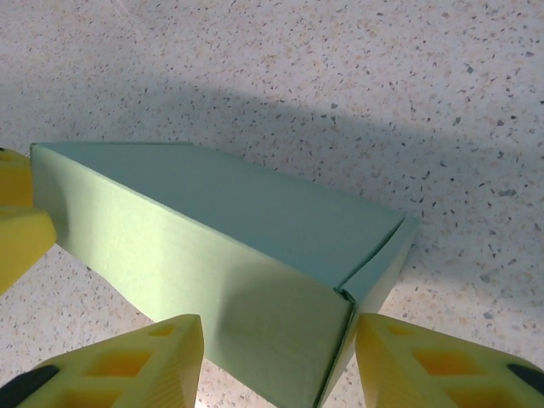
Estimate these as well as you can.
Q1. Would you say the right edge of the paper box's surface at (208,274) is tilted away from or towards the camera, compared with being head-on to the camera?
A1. Towards the camera

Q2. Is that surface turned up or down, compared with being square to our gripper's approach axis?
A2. Up

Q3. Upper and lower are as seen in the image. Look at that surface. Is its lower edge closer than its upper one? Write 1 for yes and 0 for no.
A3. 0

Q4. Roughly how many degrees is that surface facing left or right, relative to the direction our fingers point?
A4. 31 degrees left

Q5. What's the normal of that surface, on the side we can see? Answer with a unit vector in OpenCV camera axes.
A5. x=-0.51, y=0.12, z=-0.85

